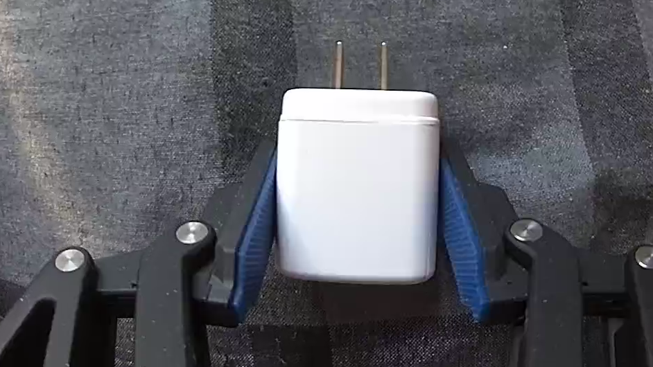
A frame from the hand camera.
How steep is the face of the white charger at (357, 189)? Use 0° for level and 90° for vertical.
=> 2°
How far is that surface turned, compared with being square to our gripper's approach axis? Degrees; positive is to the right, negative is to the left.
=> -3
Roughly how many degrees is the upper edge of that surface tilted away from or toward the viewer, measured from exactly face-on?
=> Toward the viewer by 5°
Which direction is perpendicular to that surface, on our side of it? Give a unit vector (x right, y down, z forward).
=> [-0.12, 0.07, -0.99]
